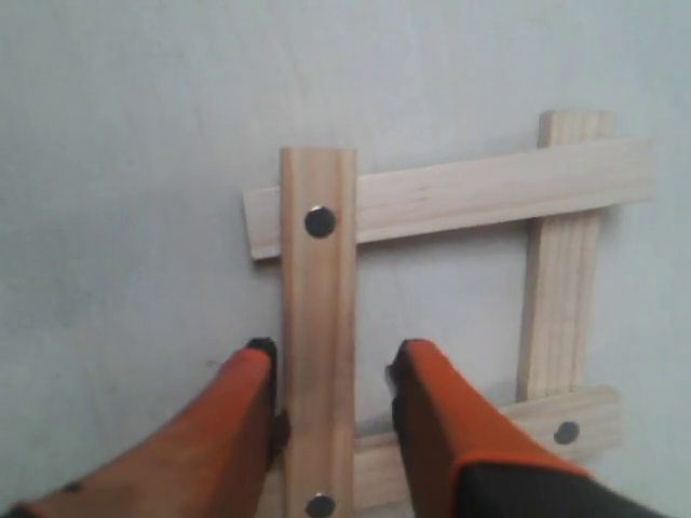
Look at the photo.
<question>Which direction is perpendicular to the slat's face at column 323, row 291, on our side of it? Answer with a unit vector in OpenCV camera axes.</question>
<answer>(0.22, 0.18, -0.96)</answer>
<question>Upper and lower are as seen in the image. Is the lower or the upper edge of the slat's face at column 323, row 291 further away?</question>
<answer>the lower edge</answer>
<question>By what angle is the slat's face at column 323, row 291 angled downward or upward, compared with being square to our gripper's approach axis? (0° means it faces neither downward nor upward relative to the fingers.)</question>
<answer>12° upward</answer>
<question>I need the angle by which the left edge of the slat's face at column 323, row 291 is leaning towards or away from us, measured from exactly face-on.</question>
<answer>11° towards us</answer>
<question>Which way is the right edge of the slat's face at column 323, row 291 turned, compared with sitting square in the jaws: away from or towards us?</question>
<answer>away from us</answer>
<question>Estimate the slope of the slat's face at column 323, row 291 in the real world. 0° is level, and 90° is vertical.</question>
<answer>3°</answer>
